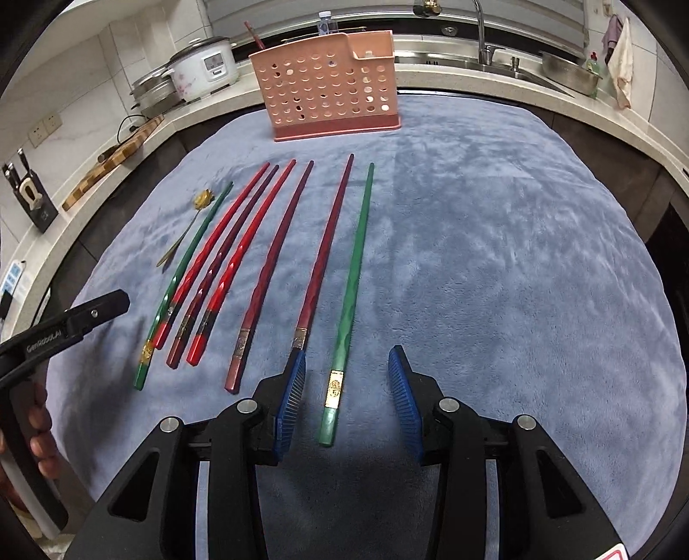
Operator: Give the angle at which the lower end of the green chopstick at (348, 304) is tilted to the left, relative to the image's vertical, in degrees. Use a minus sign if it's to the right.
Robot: 10
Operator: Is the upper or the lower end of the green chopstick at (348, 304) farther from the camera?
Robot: The upper end
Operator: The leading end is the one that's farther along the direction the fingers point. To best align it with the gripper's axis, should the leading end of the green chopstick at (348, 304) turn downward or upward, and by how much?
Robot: Turn it downward by 41°
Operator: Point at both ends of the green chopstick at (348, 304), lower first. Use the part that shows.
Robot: (324, 446) and (372, 163)
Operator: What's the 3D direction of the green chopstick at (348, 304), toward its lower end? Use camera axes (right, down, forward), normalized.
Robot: [-0.15, 0.80, -0.58]
